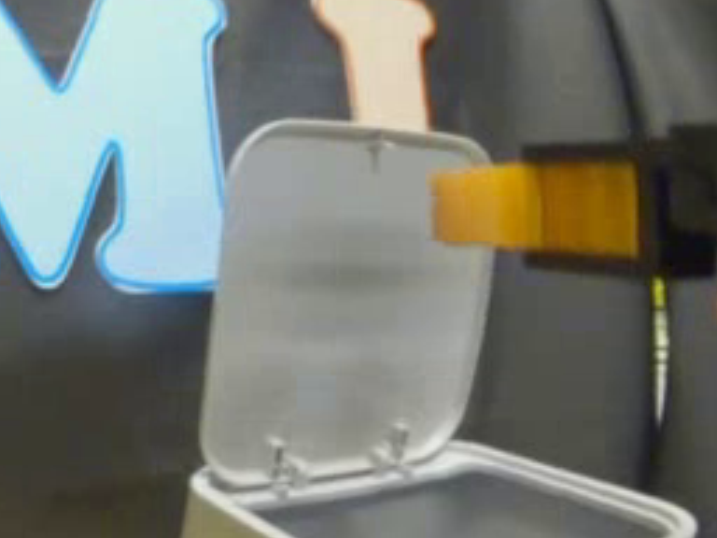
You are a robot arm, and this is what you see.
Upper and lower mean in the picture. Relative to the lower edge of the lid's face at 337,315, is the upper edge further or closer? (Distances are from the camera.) Closer.
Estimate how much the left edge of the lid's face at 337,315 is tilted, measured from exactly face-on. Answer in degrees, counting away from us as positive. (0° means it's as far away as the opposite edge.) -39
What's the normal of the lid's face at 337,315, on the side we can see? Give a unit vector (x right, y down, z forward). x=0.64, y=0.13, z=-0.76
